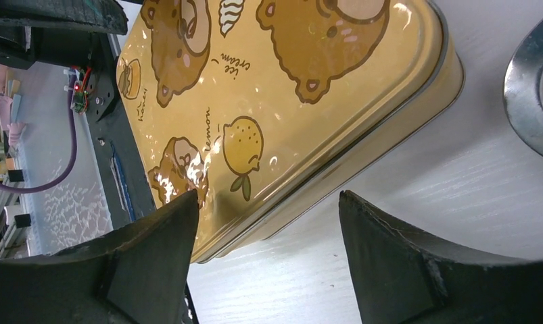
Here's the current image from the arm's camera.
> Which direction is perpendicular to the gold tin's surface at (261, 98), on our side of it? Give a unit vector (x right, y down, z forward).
[-0.66, -0.02, -0.75]
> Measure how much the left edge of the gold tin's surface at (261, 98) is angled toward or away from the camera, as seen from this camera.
away from the camera by 44°
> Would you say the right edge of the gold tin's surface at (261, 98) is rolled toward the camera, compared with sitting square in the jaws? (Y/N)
Y
